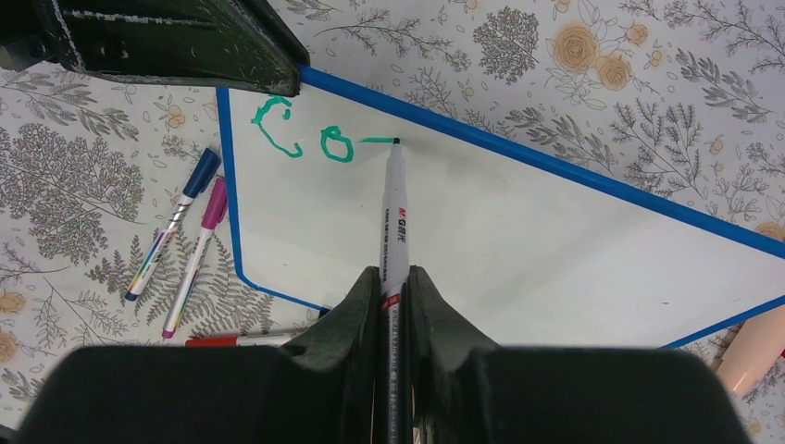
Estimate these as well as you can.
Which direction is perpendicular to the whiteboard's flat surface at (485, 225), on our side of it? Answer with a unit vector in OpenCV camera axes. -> x=-0.20, y=0.75, z=-0.63
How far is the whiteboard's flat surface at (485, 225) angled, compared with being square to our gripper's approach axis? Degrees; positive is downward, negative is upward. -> 0
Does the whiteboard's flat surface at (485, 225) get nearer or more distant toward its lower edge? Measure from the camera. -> More distant.
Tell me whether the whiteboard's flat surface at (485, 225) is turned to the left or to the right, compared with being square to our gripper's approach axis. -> To the left.
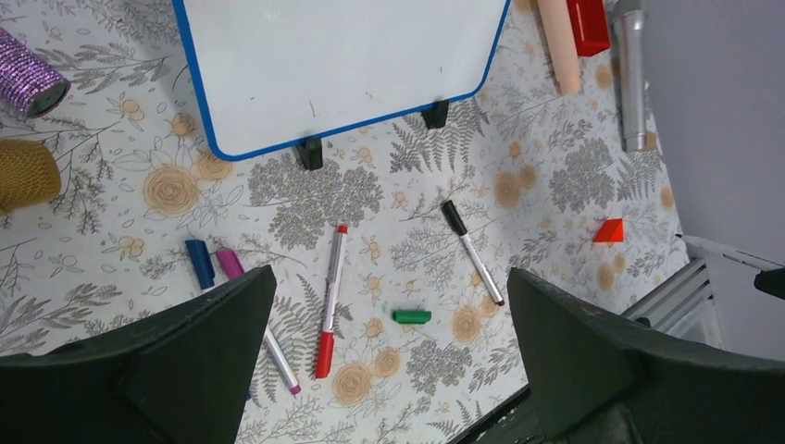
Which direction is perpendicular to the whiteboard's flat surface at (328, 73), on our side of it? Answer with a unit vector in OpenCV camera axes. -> x=0.56, y=0.65, z=-0.51
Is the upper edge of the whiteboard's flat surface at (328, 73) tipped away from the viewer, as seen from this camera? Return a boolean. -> False
